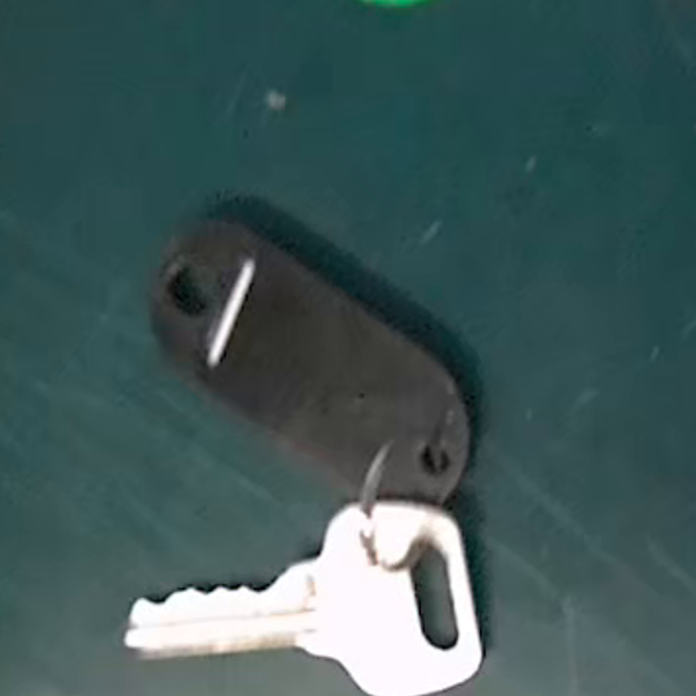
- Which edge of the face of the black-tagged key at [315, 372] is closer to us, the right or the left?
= Right
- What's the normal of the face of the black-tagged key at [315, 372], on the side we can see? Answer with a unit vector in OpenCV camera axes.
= x=-0.42, y=0.05, z=-0.90
